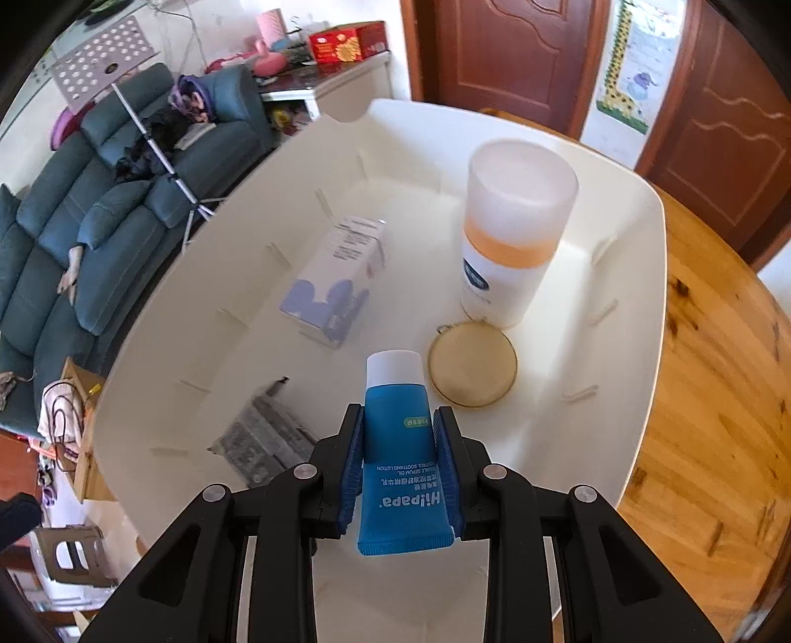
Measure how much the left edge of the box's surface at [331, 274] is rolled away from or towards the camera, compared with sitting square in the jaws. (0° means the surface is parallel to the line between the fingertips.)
4° away from the camera.

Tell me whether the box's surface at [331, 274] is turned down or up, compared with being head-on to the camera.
Up.

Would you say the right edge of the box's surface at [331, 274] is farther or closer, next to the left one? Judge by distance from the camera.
Closer.

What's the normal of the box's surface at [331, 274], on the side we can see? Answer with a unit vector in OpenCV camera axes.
x=-0.09, y=-0.40, z=-0.91

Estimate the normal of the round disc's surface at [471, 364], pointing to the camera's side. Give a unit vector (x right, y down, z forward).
x=-0.13, y=-0.43, z=-0.89

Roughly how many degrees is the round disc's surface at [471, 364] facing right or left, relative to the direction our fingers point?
9° left.

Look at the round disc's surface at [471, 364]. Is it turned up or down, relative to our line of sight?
Up.

